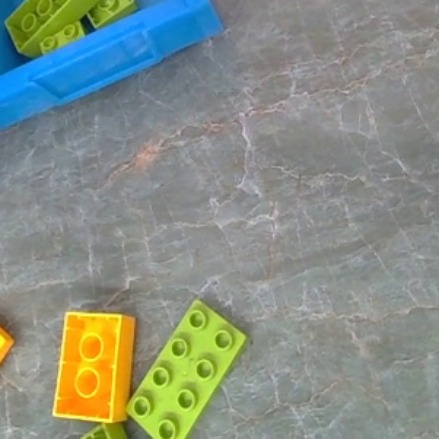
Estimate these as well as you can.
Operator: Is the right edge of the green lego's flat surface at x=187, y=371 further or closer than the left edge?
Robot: closer
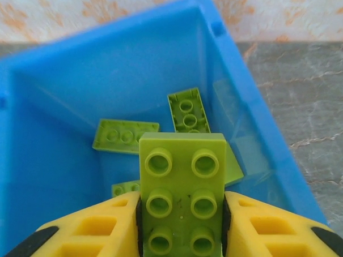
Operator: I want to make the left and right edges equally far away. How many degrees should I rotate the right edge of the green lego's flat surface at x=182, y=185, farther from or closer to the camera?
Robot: turn it farther from the camera by 1°
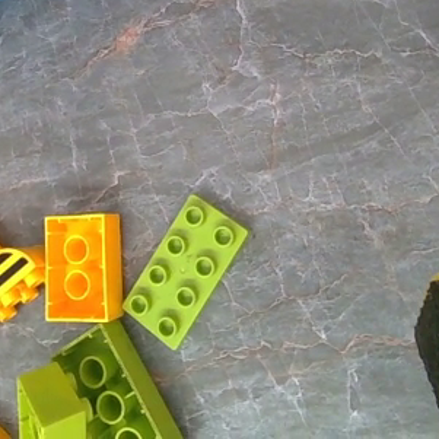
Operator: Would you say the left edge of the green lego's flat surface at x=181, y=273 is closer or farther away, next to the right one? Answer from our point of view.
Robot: farther away
